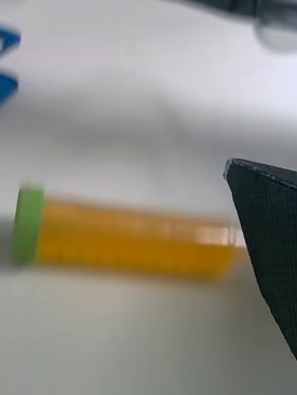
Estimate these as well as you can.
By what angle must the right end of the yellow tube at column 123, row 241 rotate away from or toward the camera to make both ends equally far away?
turn it 15 deg toward the camera
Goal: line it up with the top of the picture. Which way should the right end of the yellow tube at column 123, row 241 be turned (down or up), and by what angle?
turn it 6 deg up
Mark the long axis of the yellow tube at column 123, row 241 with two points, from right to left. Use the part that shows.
column 243, row 253 and column 14, row 230
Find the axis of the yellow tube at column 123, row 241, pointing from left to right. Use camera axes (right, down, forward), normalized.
(0.95, 0.09, 0.30)
